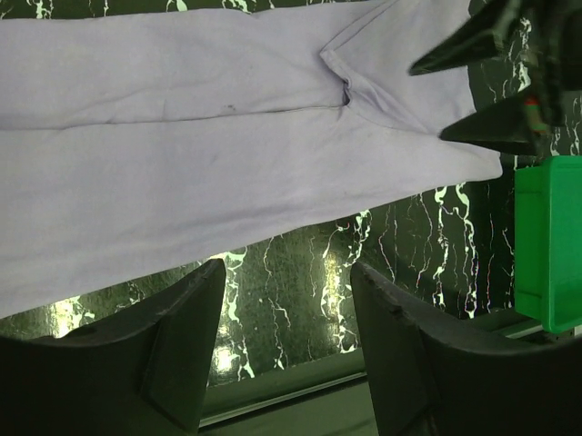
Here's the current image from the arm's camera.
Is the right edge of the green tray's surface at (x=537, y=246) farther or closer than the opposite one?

closer

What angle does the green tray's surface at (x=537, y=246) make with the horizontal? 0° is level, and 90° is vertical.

78°

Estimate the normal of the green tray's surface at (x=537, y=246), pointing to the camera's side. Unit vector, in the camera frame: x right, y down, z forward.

[-0.98, 0.05, -0.20]

